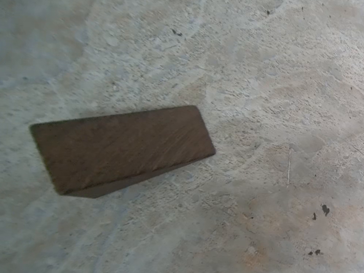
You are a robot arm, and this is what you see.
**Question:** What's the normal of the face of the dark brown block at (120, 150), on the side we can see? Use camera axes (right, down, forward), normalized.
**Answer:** (0.17, -0.36, -0.92)

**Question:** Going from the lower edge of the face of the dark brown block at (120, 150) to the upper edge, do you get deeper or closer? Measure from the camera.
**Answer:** deeper

